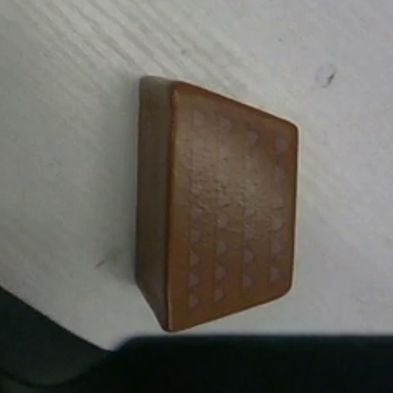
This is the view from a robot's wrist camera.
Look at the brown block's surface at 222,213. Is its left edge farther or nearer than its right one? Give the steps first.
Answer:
Normal (right, down, forward): x=0.25, y=0.21, z=-0.95
Result: Nearer.
